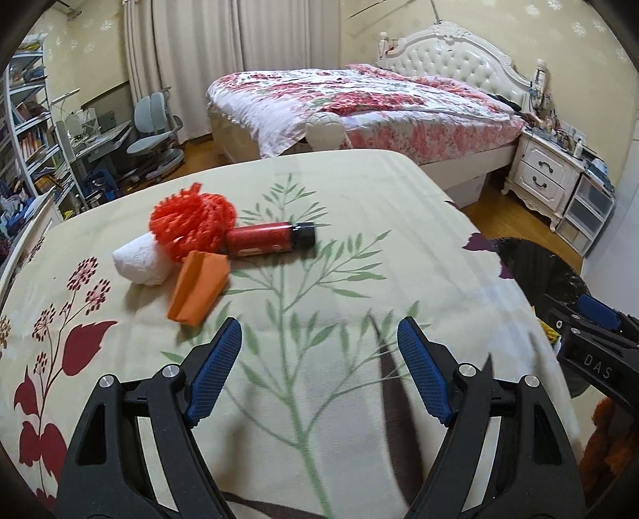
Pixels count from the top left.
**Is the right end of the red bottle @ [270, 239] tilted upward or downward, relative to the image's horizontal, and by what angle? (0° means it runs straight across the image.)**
6° up

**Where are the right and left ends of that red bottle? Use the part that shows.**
[315, 234] and [226, 244]

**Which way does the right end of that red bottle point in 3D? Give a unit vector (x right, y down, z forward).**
x=0.99, y=-0.11, z=0.12

